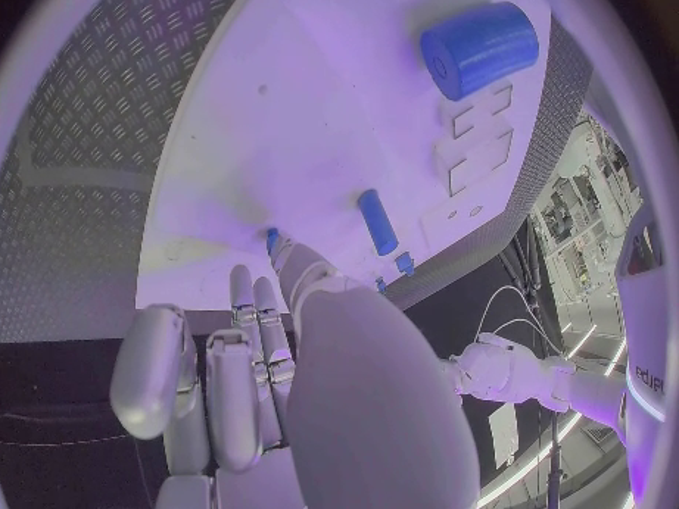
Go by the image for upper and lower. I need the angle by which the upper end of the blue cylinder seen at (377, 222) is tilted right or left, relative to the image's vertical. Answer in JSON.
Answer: {"direction": "left", "degrees": 23}
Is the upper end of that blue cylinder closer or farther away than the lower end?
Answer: Farther away
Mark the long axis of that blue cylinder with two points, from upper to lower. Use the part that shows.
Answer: (364, 192) and (390, 252)
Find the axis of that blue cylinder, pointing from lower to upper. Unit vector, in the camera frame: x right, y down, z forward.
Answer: (-0.33, -0.82, 0.48)
